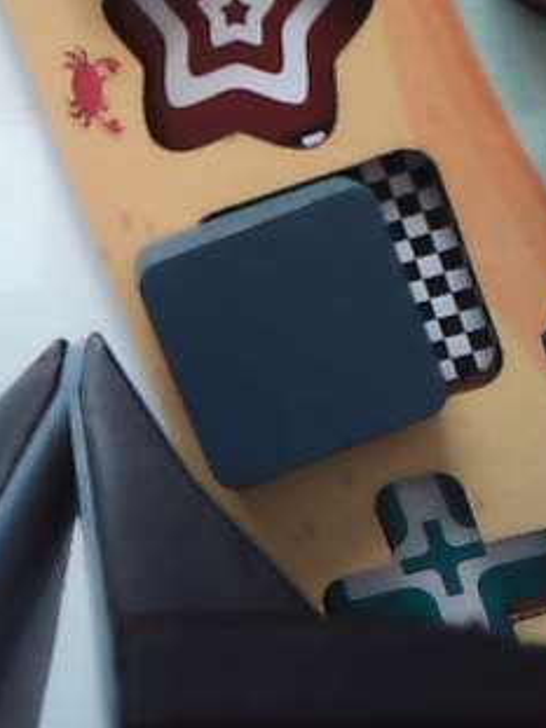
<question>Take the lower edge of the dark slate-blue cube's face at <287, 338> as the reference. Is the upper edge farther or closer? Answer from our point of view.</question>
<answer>closer</answer>
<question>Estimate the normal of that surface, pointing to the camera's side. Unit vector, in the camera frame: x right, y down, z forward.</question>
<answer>(0.03, 0.31, -0.95)</answer>
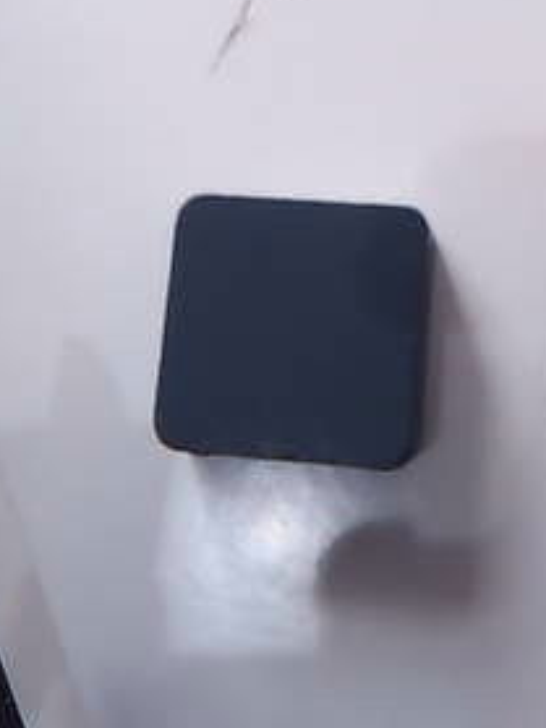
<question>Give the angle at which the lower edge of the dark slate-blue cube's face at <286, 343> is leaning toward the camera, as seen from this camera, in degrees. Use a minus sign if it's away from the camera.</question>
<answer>4</answer>
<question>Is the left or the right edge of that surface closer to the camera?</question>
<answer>right</answer>
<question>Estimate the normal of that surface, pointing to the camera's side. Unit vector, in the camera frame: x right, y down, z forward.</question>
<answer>(-0.18, -0.06, -0.98)</answer>
